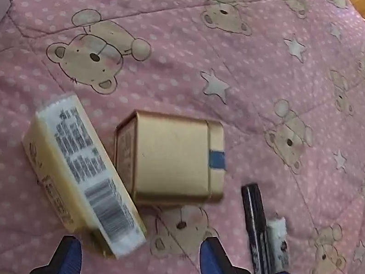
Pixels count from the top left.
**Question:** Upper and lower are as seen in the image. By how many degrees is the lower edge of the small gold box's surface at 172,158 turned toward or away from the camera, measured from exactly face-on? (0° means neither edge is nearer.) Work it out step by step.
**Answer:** Normal (right, down, forward): x=0.45, y=-0.17, z=-0.87
Result: toward by 7 degrees

